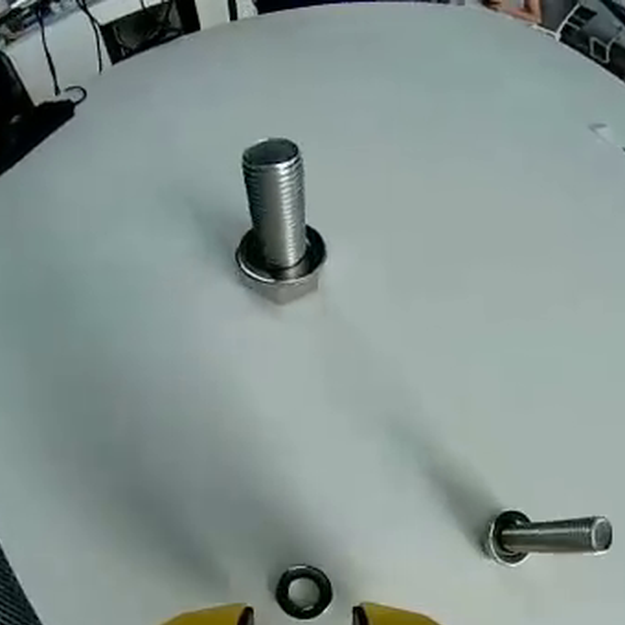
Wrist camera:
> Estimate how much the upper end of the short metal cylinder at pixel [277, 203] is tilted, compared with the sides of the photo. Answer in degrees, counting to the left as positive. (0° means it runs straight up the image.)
8
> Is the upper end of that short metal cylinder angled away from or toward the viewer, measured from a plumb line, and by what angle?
4 degrees away from the viewer
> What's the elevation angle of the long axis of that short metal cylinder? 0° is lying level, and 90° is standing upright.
86 degrees
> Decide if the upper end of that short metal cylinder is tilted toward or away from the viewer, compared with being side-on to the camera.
toward the viewer
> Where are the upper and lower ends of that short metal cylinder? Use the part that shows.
[268, 139] and [286, 269]
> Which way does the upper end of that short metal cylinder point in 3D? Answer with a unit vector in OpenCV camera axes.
x=-0.03, y=-0.59, z=-0.81
